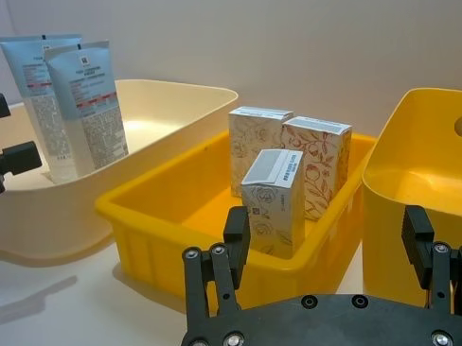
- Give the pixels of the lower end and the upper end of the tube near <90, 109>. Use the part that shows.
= <103, 172> and <78, 42>
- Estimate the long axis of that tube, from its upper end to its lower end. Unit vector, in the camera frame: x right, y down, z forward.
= x=0.12, y=0.95, z=0.28
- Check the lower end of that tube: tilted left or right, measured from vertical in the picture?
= Right.
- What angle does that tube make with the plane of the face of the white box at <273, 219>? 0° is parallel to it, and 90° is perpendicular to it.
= 9 degrees.
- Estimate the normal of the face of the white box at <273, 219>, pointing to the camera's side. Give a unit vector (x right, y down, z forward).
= x=-0.37, y=0.45, z=-0.81
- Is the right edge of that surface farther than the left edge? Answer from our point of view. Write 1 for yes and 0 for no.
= 0
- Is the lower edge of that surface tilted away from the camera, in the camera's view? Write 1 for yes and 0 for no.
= 1
